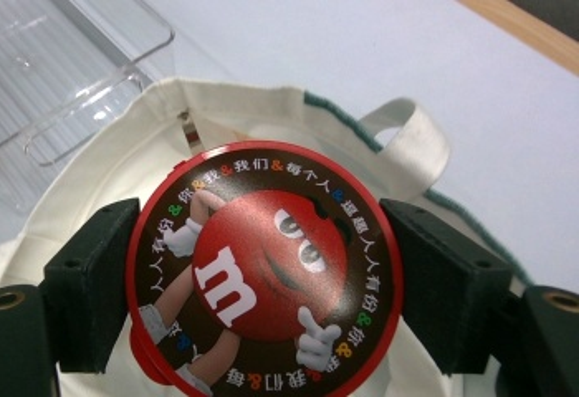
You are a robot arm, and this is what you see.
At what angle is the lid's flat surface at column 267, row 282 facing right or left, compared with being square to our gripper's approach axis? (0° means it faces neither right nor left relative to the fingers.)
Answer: 3 degrees left
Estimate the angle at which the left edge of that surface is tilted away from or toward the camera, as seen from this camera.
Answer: 4 degrees toward
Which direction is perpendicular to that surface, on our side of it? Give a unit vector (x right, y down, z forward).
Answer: (0.13, -0.22, -0.97)
